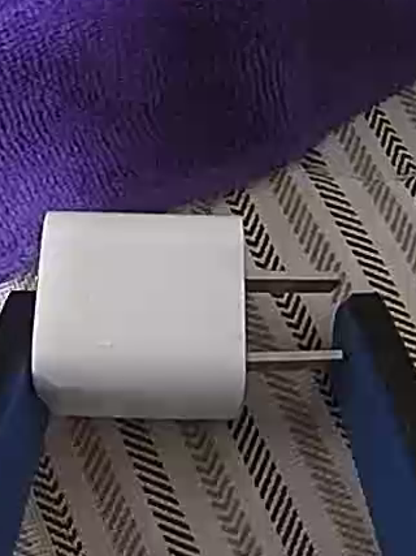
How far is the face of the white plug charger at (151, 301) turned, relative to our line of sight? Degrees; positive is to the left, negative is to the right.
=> 0
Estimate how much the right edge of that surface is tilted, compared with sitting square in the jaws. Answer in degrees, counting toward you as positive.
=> -1
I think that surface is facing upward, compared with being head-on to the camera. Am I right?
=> Yep.
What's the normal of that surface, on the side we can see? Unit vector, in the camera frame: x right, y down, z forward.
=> [0.06, -0.32, -0.95]
